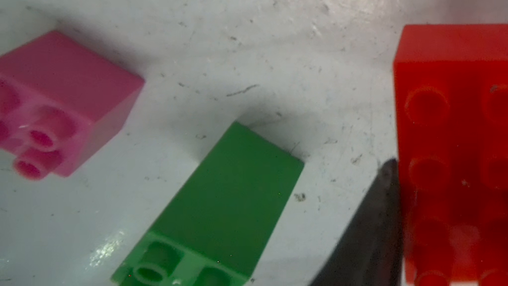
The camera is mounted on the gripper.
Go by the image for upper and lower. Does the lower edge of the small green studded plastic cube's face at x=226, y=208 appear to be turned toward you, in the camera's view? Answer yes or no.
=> yes
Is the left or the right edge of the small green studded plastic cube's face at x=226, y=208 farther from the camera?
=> right
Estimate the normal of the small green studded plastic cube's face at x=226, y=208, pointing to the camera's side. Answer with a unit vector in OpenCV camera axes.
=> (0.35, -0.45, -0.82)
